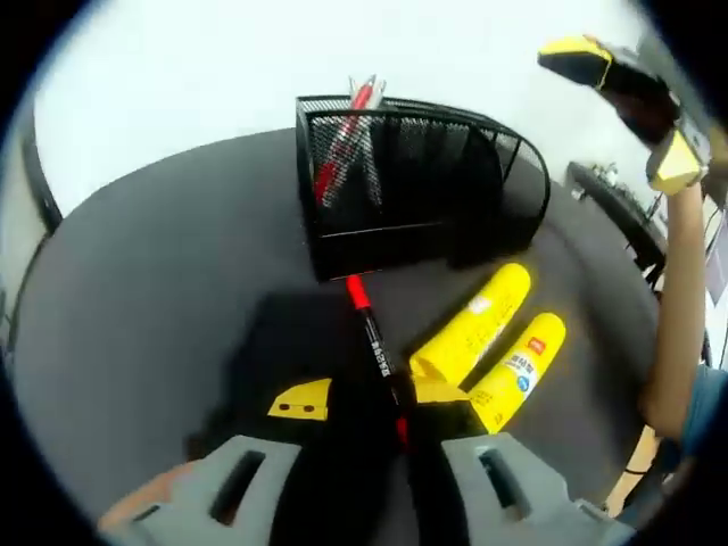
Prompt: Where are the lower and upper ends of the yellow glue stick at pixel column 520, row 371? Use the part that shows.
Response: column 475, row 420 and column 557, row 316

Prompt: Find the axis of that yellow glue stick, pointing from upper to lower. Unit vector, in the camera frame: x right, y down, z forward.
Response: x=-0.84, y=0.39, z=-0.38

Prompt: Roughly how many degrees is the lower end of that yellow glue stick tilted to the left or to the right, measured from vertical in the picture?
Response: To the left by 39°.

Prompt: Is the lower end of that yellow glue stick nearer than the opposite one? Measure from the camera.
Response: Yep.

